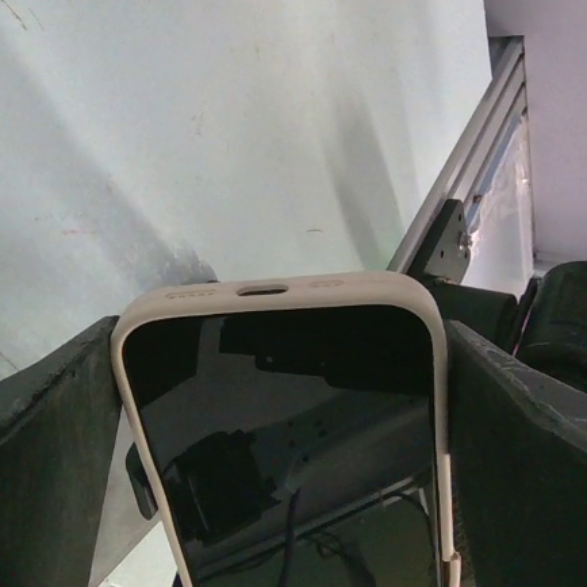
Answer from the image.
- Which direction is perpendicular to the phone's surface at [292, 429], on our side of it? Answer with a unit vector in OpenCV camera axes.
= x=-0.09, y=0.49, z=-0.86
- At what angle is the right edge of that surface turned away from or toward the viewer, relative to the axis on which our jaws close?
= 5° toward
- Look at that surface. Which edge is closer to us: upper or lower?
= upper
